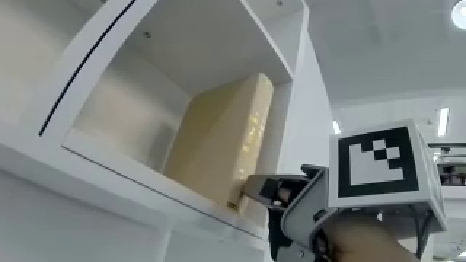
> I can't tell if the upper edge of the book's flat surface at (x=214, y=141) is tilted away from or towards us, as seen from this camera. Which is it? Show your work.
Normal (right, down, forward): [-0.60, -0.54, -0.59]
Result: away from us
